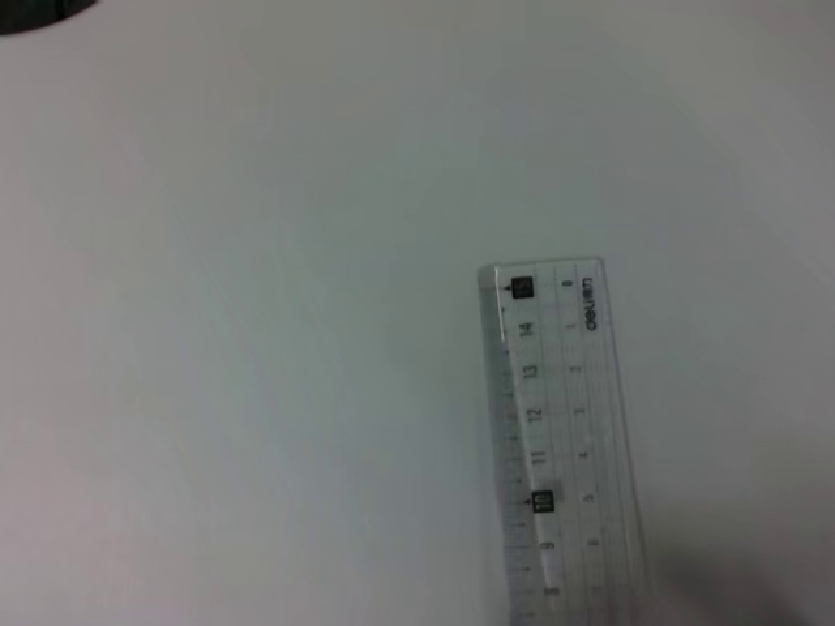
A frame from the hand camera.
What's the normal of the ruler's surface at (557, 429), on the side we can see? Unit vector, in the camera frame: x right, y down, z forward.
[-0.07, -0.01, -1.00]
